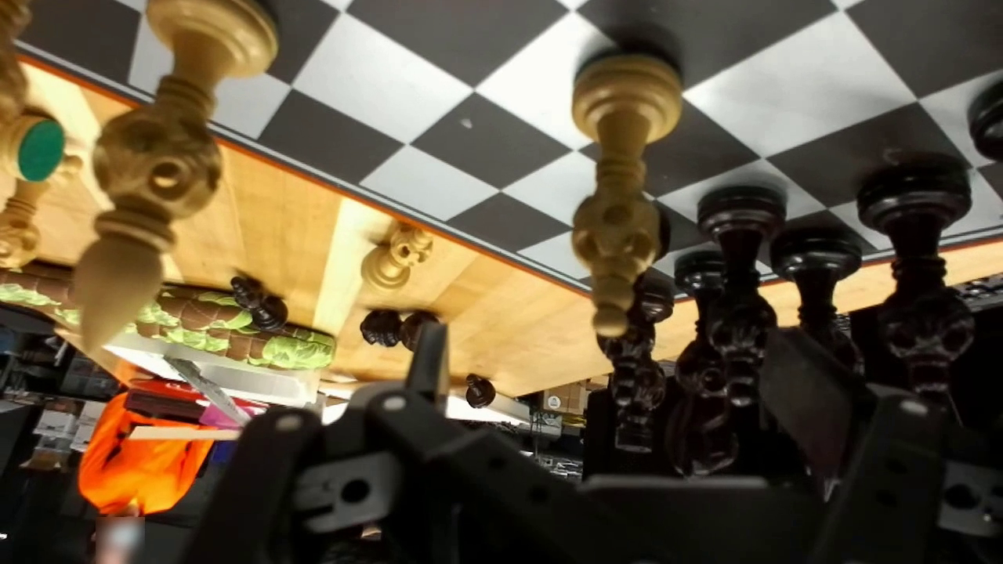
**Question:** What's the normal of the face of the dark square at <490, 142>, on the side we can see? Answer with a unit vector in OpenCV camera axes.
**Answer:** x=-0.13, y=0.93, z=-0.34

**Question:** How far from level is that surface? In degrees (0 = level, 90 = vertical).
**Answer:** 1°.

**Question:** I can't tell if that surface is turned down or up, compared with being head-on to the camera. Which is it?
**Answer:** Down.

